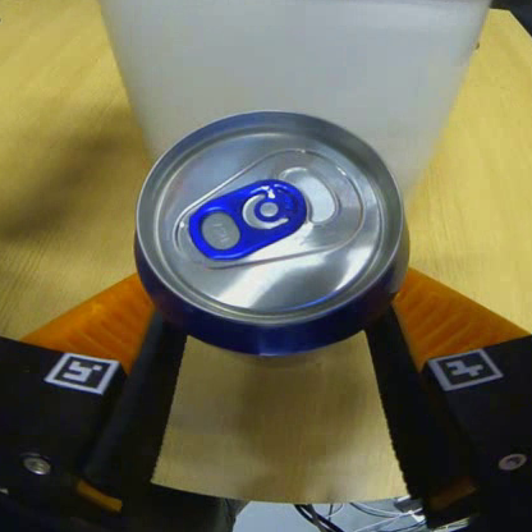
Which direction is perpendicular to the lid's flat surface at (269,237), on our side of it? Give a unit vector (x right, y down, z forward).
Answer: (-0.05, -0.05, -1.00)
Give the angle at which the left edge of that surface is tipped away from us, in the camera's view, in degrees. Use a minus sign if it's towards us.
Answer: 3
